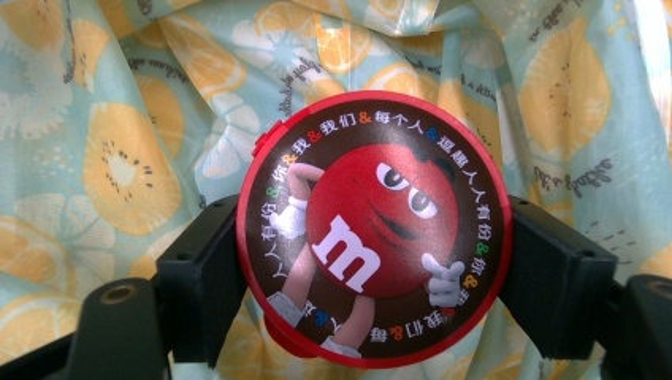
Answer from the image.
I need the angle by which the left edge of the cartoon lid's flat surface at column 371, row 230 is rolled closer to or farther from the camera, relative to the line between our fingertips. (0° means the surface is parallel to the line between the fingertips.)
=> 1 degree farther
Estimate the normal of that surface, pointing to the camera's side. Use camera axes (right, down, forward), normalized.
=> [-0.01, -0.03, -1.00]
